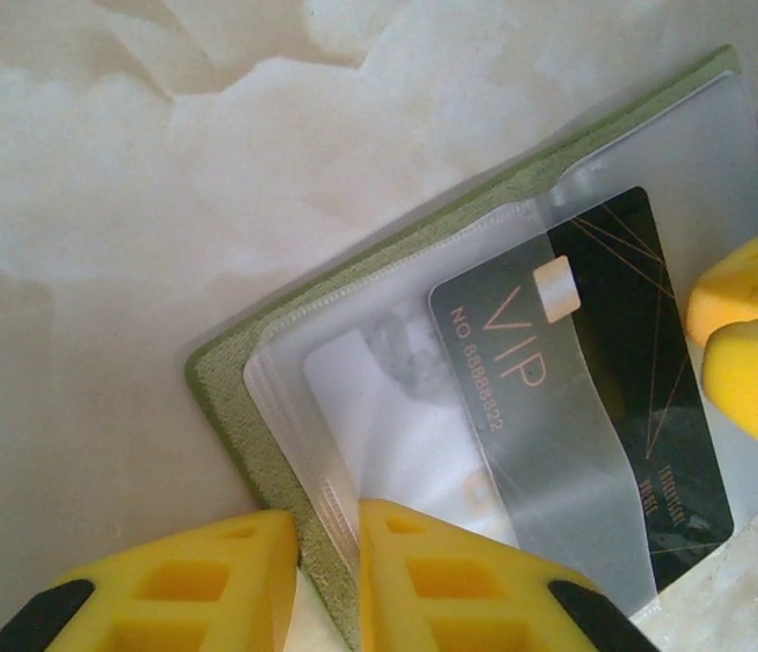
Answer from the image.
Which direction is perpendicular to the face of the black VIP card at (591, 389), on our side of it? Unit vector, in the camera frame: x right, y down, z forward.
[0.49, 0.02, -0.87]
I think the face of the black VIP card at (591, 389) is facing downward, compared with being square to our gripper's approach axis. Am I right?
No.
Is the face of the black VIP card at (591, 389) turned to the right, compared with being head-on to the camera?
Yes.
